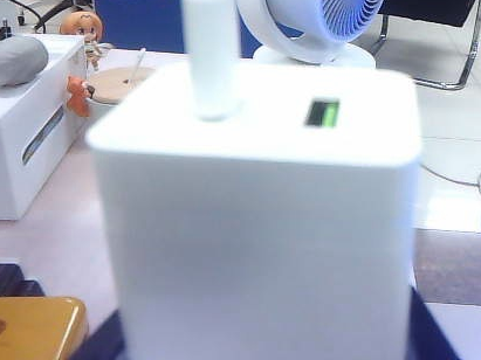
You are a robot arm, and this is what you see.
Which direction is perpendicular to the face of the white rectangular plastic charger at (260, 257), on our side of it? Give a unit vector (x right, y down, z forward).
[-0.21, 0.56, -0.80]
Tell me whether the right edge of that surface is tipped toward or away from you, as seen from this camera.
Toward
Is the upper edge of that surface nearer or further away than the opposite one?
Nearer
